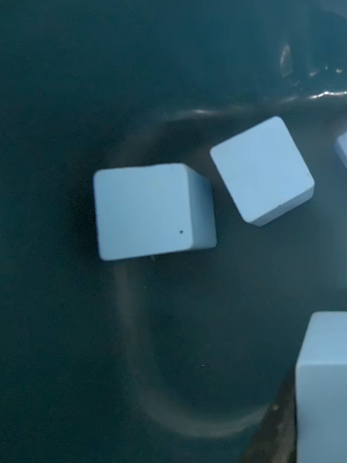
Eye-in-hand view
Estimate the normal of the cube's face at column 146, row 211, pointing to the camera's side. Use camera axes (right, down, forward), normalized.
(-0.39, -0.05, -0.92)
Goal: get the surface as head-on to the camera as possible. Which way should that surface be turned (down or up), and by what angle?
Turn it 6 deg down
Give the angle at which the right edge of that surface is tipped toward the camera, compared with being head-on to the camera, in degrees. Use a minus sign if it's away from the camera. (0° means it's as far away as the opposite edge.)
27
